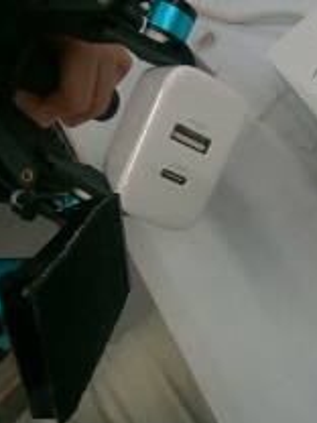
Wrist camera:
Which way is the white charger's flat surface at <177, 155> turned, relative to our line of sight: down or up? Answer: Down.
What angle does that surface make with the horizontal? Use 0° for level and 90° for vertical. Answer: 68°.
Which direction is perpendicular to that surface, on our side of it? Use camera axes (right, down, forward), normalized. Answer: x=0.05, y=0.30, z=-0.95
